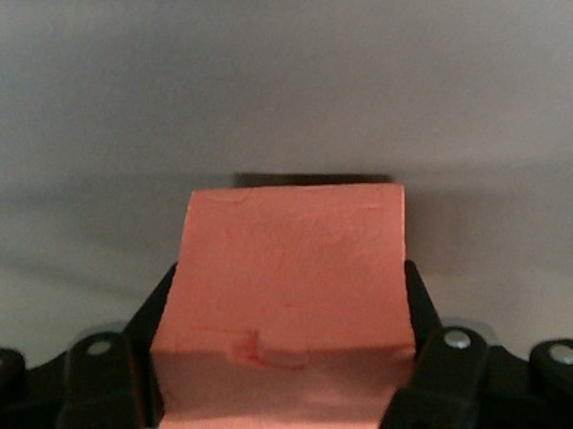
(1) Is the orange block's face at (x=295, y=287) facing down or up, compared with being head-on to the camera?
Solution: up
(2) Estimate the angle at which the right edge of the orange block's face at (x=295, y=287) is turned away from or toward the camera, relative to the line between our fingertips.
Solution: away by 1 degree
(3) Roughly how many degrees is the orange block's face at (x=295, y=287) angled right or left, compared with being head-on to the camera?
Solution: left by 2 degrees
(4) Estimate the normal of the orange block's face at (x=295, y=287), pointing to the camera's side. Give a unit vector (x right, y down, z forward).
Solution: (-0.03, -0.69, -0.72)
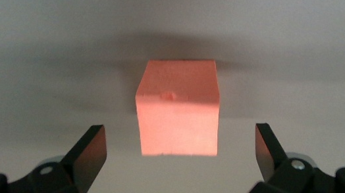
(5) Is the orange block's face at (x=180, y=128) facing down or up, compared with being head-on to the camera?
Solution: down
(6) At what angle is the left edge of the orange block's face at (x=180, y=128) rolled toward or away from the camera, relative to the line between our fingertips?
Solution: away by 3 degrees
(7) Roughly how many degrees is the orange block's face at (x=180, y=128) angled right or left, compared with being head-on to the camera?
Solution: left by 8 degrees
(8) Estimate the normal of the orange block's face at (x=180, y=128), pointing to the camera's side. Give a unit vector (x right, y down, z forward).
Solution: (-0.13, 0.57, -0.81)
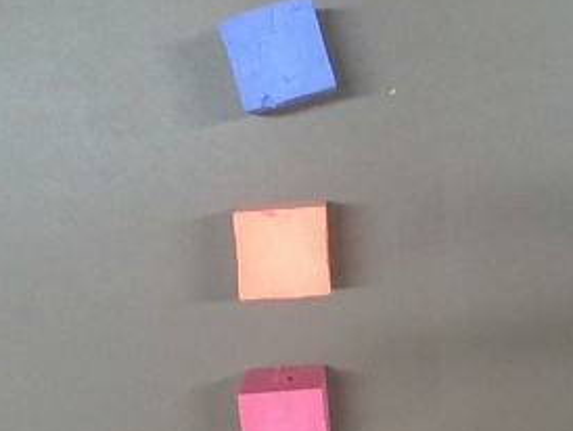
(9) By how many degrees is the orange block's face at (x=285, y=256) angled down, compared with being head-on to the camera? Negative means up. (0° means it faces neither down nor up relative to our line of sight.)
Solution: 8
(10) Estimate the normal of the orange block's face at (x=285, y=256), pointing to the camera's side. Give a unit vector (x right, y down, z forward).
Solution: (-0.07, 0.09, -0.99)
